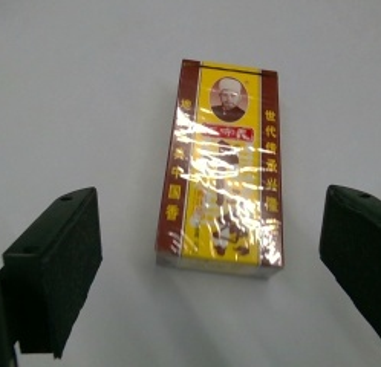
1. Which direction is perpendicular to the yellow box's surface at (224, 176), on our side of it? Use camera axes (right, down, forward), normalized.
x=0.09, y=-0.44, z=-0.89
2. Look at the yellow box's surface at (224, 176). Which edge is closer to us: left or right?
the left edge
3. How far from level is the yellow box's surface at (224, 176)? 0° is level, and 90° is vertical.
1 degree
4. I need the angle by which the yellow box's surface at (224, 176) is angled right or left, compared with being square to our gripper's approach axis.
right by 5 degrees
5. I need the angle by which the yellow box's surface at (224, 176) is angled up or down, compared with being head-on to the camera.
up by 28 degrees
